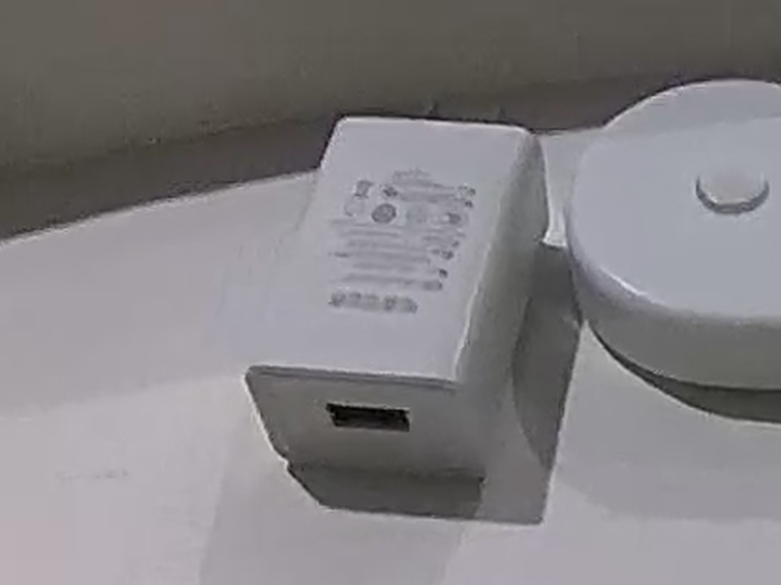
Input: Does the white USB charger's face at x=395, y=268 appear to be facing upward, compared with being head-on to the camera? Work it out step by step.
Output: Normal (right, down, forward): (-0.20, -0.63, -0.75)
Result: yes
